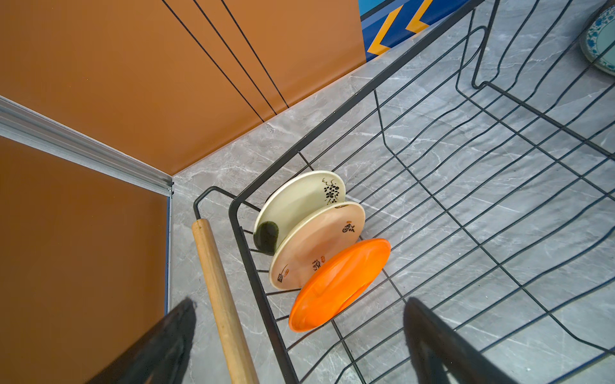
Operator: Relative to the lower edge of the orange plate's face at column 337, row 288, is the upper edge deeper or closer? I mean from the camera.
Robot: Closer.
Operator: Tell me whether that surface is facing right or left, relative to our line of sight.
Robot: Right.
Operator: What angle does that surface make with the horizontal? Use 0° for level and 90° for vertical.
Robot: 73 degrees.
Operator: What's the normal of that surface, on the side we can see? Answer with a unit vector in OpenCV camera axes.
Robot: [0.49, 0.49, -0.72]
